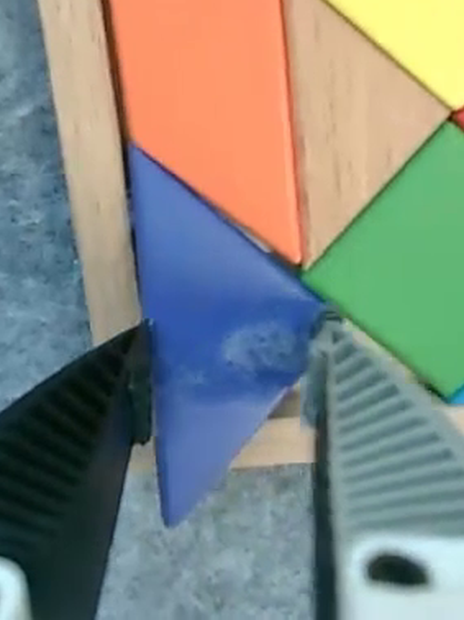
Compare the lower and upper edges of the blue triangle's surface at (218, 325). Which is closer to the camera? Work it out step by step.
Normal (right, down, forward): [0.04, 0.29, -0.96]
Result: upper
